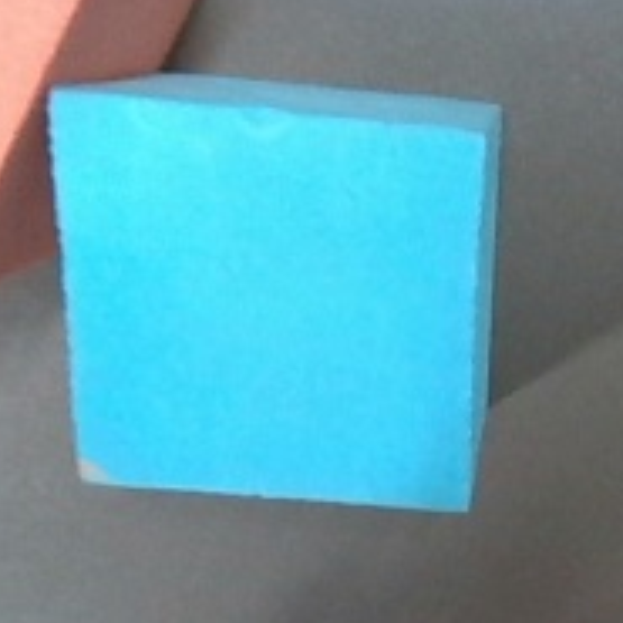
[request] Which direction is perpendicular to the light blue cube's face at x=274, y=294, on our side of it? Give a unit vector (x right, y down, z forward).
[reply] [-0.20, 0.23, -0.95]
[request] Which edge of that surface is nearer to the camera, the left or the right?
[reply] the right edge
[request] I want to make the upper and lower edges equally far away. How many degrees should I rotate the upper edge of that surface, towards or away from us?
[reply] turn it 13 degrees away from us
